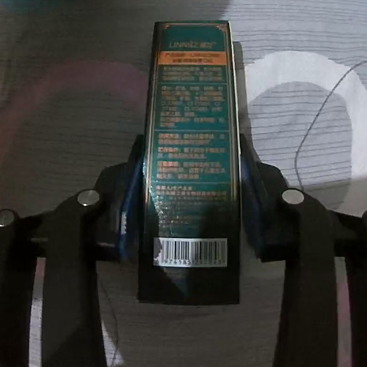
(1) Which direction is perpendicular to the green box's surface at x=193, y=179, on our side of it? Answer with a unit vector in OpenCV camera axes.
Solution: x=0.00, y=-0.16, z=-0.99
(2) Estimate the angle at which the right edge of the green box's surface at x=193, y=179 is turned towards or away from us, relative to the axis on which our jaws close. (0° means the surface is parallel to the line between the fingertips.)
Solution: away by 1 degree
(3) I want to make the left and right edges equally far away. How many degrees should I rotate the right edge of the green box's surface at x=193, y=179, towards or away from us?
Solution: turn it towards us by 2 degrees
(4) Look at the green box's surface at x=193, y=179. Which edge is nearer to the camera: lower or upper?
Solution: lower
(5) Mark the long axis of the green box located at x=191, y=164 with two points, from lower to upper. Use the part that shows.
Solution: x=190, y=306 and x=191, y=20
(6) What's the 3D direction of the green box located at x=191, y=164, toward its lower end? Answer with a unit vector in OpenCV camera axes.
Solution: x=-0.01, y=0.99, z=-0.16
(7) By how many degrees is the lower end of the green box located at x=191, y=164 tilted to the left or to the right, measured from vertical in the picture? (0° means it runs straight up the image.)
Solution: 0 degrees
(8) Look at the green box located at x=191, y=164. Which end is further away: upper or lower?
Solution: upper
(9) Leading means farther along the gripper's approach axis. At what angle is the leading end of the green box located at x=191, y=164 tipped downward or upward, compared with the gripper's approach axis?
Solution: up by 44 degrees
